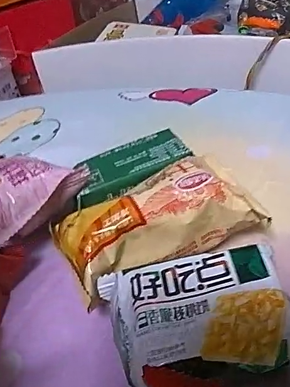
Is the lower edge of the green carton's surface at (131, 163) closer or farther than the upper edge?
Closer.
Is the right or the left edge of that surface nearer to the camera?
Right.
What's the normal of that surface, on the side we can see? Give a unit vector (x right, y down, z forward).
(-0.24, -0.81, -0.54)
